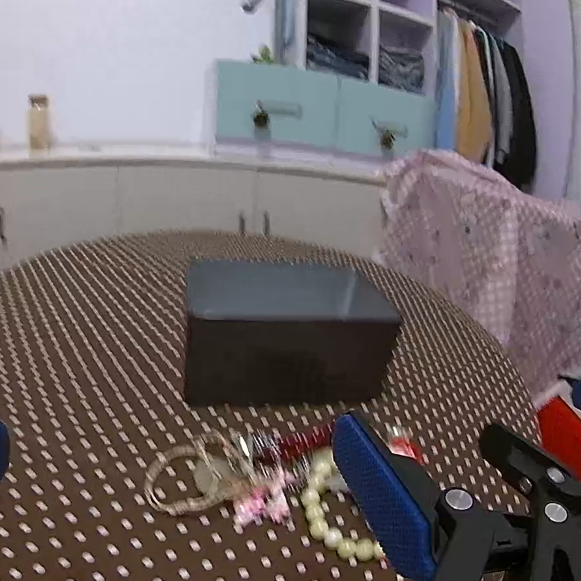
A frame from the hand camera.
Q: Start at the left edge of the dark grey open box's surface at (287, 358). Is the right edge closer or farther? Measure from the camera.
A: Farther
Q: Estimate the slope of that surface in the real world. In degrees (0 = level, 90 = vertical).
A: 90 degrees
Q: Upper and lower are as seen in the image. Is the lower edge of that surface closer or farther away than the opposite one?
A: Farther away
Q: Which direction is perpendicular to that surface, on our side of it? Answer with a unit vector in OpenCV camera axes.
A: (0.25, 0.42, -0.87)
